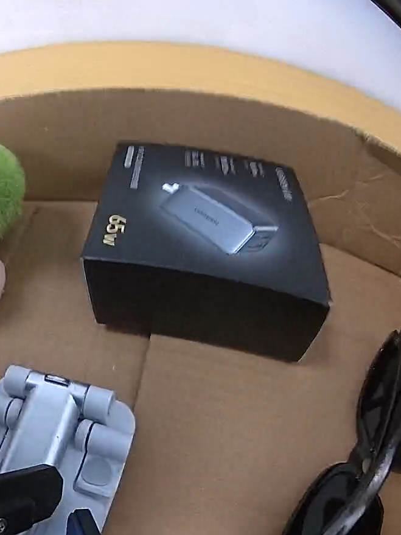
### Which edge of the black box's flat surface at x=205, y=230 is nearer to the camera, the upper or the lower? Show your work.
Normal (right, down, forward): x=0.12, y=-0.68, z=-0.72
Result: The lower edge.

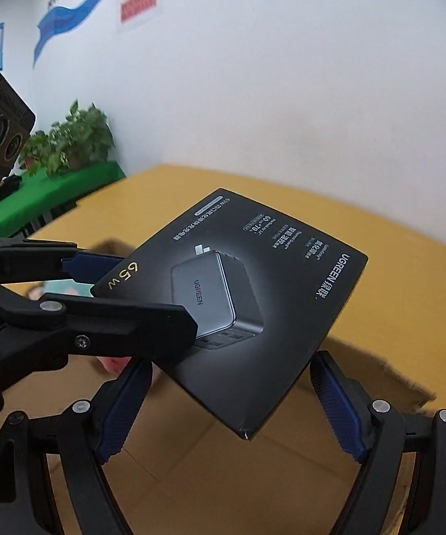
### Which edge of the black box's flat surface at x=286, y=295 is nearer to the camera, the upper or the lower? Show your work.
Normal (right, down, forward): x=-0.12, y=-0.58, z=-0.81
Result: The lower edge.

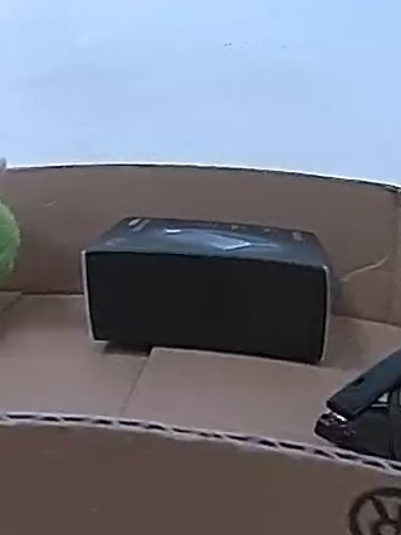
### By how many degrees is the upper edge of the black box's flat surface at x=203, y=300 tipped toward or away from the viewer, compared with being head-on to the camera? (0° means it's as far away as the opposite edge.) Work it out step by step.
Normal (right, down, forward): x=-0.08, y=0.21, z=-0.97
Result: Toward the viewer by 15°.

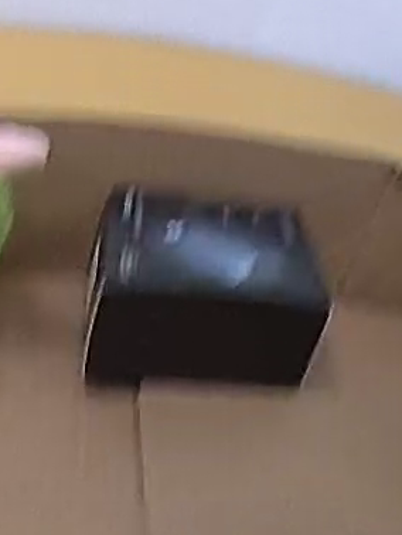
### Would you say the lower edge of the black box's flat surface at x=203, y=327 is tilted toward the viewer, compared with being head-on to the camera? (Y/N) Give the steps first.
Normal (right, down, forward): x=0.11, y=0.46, z=-0.88
Result: N

